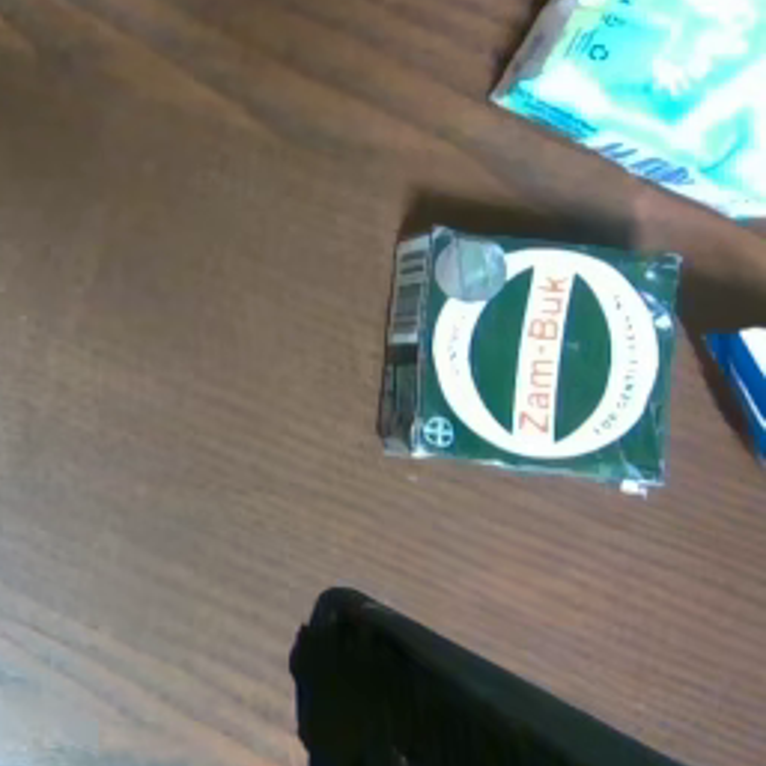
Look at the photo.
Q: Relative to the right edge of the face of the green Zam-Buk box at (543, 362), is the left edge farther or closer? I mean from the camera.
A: Closer
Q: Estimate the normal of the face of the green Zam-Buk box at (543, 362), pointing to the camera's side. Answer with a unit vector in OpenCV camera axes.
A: (0.36, 0.03, -0.93)
